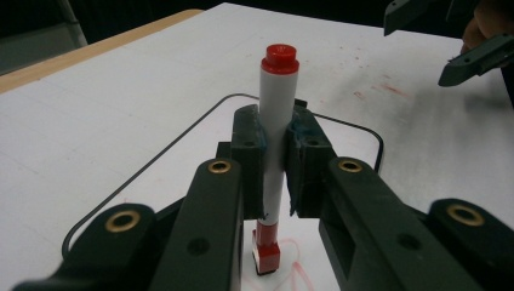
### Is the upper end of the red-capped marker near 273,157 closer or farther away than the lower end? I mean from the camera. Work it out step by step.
Ends: upper 282,44; lower 264,275
Axis, lower to upper (right, down, forward): (0.04, -0.89, -0.45)
Result: Closer

